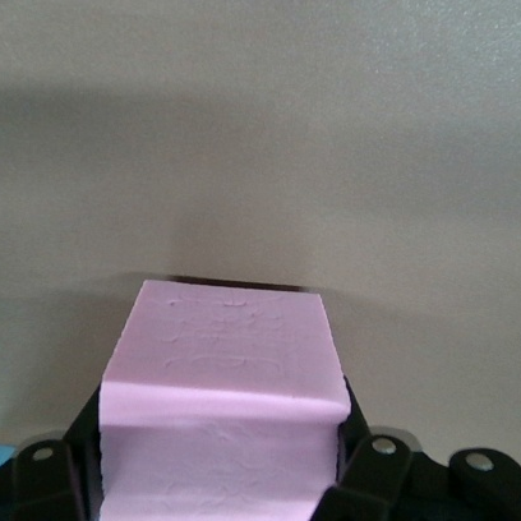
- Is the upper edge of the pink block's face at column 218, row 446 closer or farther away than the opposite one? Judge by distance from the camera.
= closer
